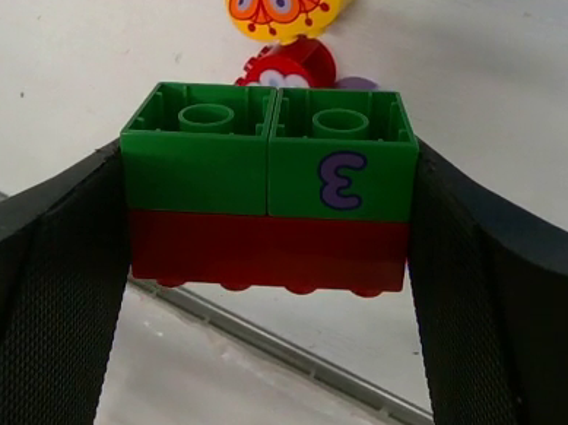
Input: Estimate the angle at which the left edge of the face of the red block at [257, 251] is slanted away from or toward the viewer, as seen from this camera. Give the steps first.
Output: Normal (right, down, forward): [-0.06, 0.53, -0.84]
Result: 7° away
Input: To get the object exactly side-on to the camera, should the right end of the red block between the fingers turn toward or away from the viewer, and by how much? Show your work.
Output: Ends: right [407, 262]; left [126, 244]
Axis, left to right (right, down, forward): [1.00, 0.06, -0.02]
Result: turn it 3° away from the viewer
